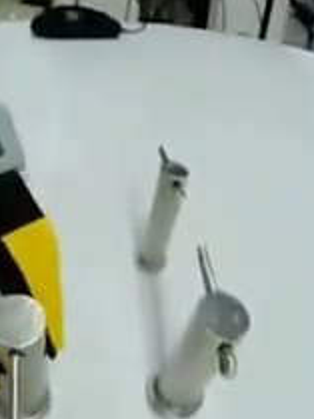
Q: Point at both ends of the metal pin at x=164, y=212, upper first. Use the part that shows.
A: x=178, y=152 and x=147, y=271
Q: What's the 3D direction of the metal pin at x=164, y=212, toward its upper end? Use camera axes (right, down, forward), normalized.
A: (0.20, -0.75, -0.63)
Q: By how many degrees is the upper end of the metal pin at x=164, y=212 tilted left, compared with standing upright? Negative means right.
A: 0
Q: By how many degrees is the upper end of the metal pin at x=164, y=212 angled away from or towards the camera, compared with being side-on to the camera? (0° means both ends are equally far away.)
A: Towards by 40 degrees.
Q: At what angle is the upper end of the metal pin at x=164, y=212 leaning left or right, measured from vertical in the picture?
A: Right by 15 degrees.
